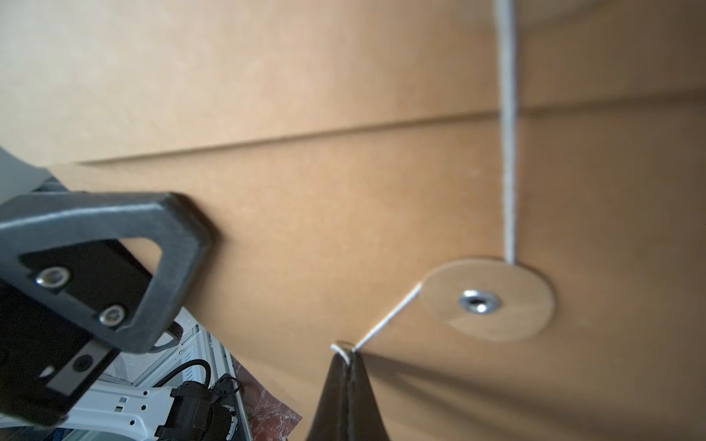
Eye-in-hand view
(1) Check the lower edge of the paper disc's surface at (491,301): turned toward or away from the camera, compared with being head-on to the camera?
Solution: Away
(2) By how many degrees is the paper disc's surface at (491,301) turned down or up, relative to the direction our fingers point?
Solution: 13° down
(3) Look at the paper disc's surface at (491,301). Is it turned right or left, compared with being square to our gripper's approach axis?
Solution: Left
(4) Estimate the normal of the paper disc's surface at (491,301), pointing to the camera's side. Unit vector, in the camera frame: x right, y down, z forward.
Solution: (-0.28, 0.60, -0.75)
